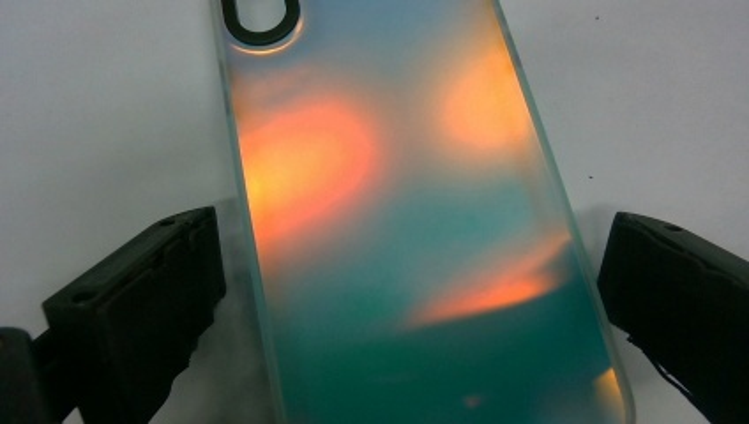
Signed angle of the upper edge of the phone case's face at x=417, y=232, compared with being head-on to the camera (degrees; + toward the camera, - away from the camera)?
-8
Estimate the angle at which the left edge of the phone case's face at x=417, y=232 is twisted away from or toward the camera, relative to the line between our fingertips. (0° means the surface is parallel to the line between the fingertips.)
0 degrees
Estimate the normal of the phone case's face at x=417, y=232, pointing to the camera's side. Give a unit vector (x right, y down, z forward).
[0.00, -0.19, -0.98]
